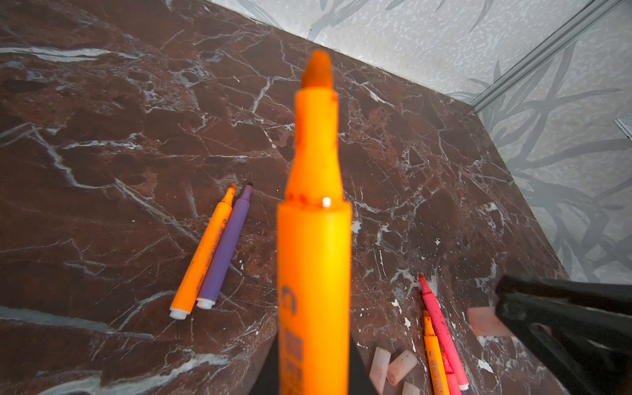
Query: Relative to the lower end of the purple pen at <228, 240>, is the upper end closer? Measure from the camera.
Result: no
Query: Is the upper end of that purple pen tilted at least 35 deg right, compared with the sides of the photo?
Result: no
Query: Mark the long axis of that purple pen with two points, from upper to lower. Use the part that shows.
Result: <251, 182> and <202, 308>
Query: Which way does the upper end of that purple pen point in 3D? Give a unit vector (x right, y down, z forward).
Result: [0.16, -0.82, 0.55]
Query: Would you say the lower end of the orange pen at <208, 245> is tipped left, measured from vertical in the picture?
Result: yes
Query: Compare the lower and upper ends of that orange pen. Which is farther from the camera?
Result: upper
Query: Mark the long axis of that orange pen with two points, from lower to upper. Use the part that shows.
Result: <175, 318> and <235, 185>
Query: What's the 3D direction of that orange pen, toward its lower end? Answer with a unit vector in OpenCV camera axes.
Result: [-0.18, 0.82, -0.55]
